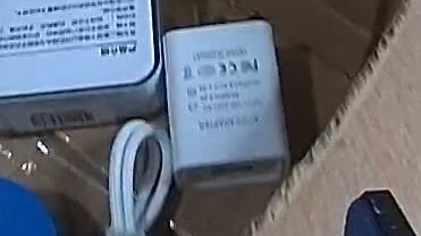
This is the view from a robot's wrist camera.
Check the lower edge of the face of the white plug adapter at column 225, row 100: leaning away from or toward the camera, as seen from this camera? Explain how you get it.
Normal (right, down, forward): x=-0.06, y=-0.40, z=-0.92
Result: Toward
